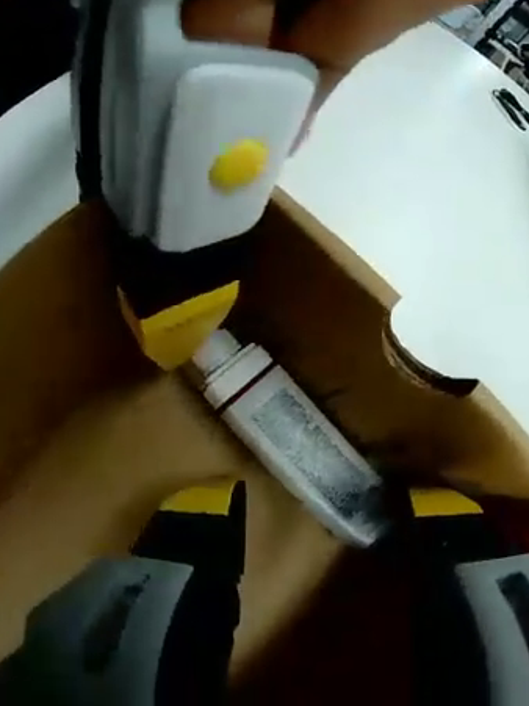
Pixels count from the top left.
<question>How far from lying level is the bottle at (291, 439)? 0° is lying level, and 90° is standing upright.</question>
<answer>1°</answer>
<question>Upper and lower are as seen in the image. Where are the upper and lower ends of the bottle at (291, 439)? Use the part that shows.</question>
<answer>(208, 337) and (381, 535)</answer>
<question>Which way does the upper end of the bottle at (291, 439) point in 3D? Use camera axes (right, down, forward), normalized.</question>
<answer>(-0.63, -0.77, 0.08)</answer>
